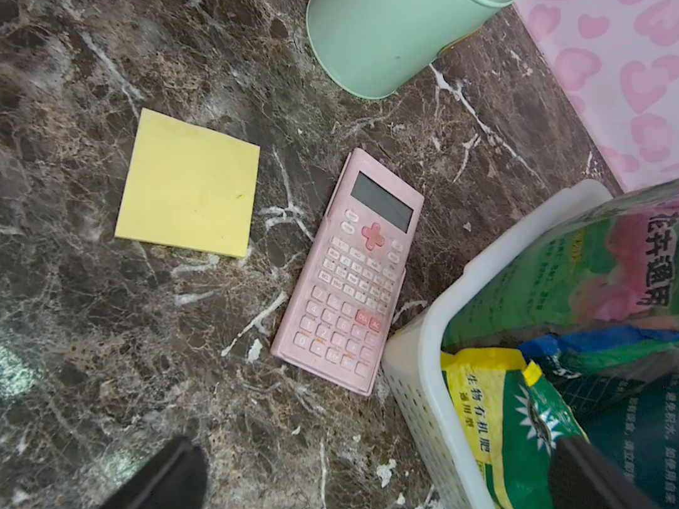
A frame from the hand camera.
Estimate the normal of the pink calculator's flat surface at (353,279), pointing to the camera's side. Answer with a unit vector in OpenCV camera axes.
(0.49, -0.14, -0.86)
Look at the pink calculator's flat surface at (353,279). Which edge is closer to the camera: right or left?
left
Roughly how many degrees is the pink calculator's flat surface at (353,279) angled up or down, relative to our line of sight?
up by 6 degrees
